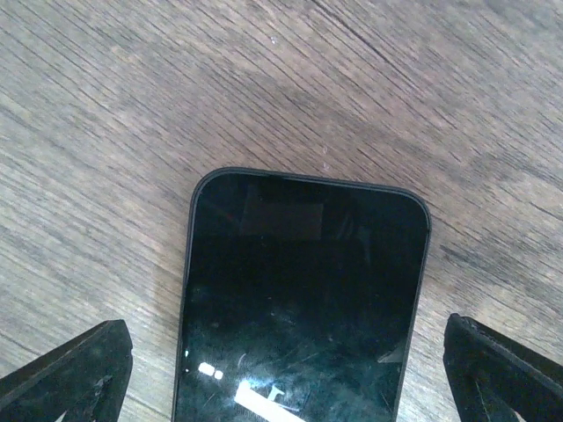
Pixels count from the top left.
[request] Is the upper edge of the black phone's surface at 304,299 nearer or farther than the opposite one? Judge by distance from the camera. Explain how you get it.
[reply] Normal (right, down, forward): (-0.01, 0.15, -0.99)
Result: Nearer
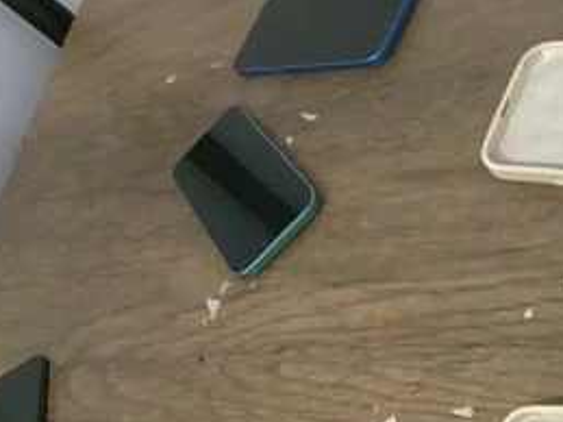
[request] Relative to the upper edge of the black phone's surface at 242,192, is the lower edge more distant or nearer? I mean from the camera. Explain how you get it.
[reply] Normal (right, down, forward): (-0.61, -0.49, -0.62)
Result: Nearer
